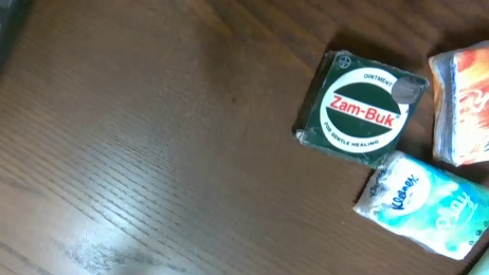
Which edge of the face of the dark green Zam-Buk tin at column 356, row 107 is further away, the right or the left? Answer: the right edge
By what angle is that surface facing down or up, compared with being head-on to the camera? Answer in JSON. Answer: {"direction": "down", "degrees": 1}
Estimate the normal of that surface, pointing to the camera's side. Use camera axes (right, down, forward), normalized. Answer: [0.11, 0.08, -0.99]
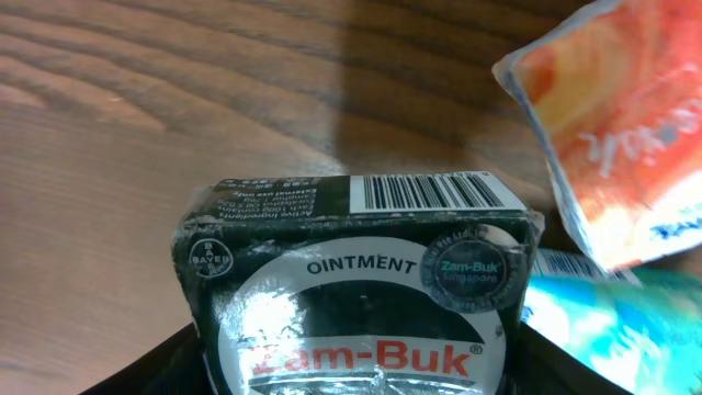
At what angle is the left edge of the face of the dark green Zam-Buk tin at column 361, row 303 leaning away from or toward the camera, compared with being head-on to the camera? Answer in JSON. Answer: {"direction": "away", "degrees": 1}
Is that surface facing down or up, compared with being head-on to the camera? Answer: down
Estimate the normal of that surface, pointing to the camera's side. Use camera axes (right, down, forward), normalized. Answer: [-0.03, 0.30, -0.95]
